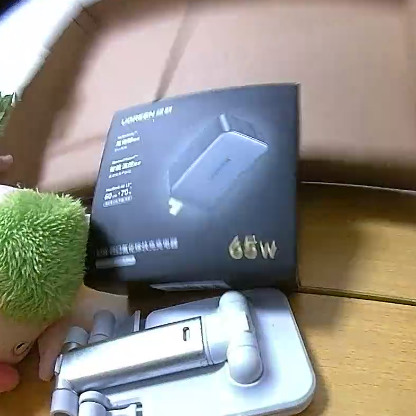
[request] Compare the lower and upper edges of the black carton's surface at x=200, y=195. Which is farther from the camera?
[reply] Upper.
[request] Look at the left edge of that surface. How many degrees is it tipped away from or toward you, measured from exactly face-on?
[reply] 18° away.
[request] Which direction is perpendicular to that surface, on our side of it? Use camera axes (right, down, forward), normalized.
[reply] [-0.27, -0.29, -0.92]
